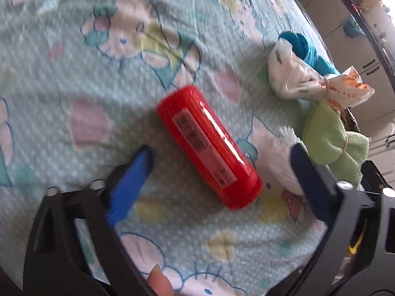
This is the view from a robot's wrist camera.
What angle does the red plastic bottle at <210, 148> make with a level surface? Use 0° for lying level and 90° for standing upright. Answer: 2 degrees
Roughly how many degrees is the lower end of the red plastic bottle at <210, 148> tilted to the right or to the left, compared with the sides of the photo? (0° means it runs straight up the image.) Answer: 37 degrees to the right
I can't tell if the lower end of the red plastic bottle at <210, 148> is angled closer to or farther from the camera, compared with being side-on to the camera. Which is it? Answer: farther from the camera
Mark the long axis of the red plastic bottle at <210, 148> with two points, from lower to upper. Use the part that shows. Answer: <252, 201> and <171, 93>
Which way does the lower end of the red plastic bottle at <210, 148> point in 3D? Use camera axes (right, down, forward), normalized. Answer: [0.58, 0.81, 0.09]
